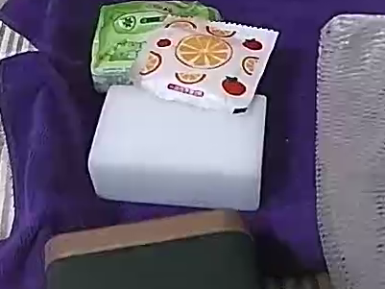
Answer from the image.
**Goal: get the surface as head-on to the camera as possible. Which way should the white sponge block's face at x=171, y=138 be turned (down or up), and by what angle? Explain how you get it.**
Normal (right, down, forward): [-0.07, -0.58, -0.81]
Result: turn it 36 degrees down

